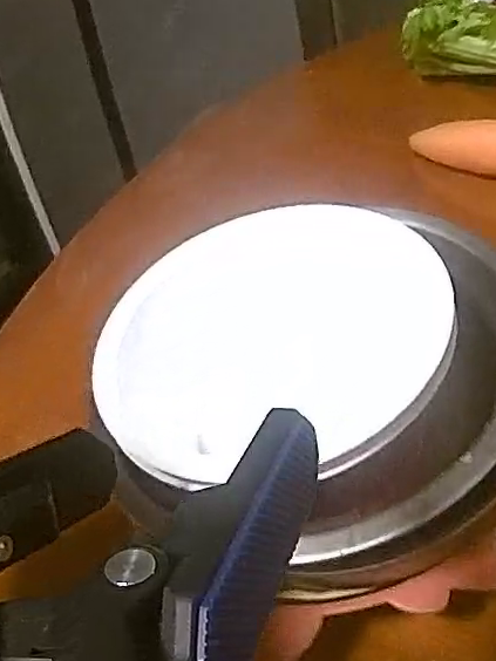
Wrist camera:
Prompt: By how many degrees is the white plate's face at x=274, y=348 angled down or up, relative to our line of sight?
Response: 45 deg up

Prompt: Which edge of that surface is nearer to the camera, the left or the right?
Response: The right edge

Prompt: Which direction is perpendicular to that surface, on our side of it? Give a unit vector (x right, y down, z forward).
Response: x=-0.31, y=-0.69, z=-0.65

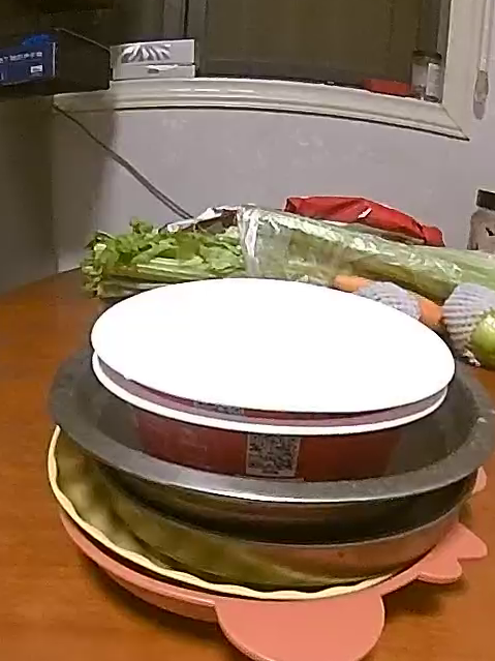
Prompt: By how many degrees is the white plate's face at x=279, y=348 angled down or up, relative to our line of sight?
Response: 68 deg up

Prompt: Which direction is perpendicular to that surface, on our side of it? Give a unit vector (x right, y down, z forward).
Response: x=0.06, y=-0.93, z=-0.36

